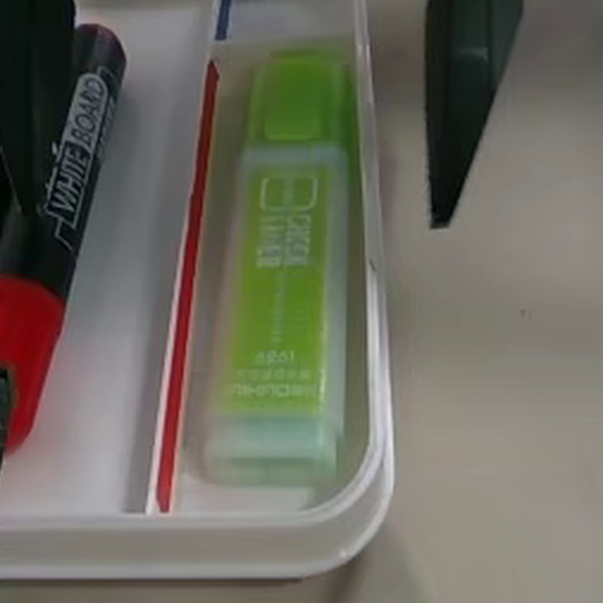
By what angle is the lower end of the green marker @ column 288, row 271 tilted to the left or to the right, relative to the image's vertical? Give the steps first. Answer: Ends: lower column 268, row 485; upper column 308, row 51
Result: 5 degrees left.
